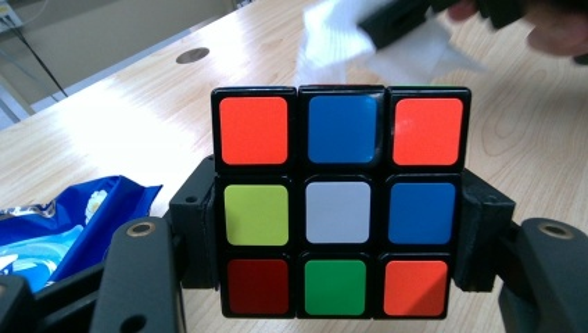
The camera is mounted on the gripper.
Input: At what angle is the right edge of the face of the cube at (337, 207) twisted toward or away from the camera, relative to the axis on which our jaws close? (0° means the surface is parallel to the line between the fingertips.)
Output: toward by 3 deg
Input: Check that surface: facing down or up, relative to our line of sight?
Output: down
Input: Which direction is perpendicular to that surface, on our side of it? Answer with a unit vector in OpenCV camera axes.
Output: (-0.06, 0.17, -0.98)
